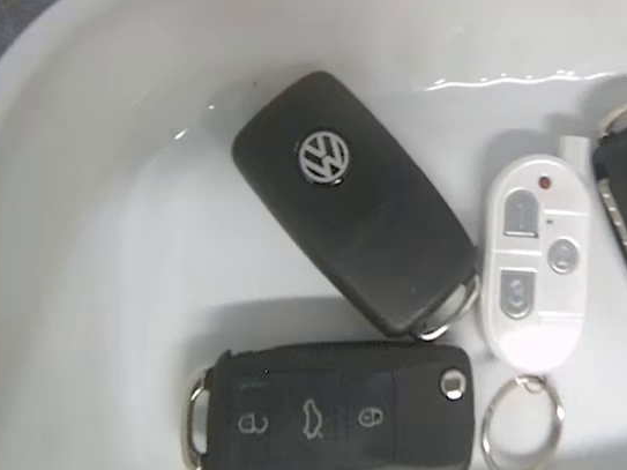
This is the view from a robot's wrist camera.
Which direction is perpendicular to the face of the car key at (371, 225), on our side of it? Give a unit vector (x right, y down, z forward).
[-0.01, 0.00, -1.00]

